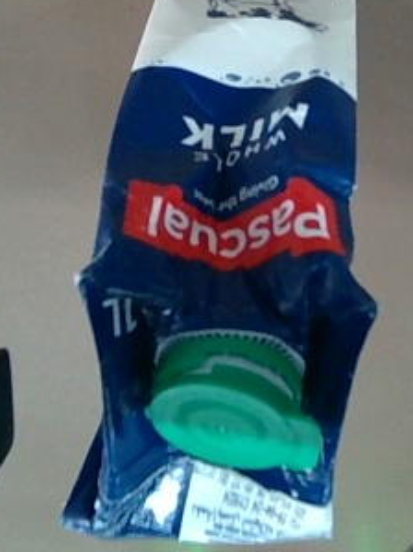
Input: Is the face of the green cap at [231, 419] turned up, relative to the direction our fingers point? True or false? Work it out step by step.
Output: Normal (right, down, forward): x=-0.27, y=0.73, z=-0.63
Fingers: x=0.08, y=-0.33, z=0.94
Result: false
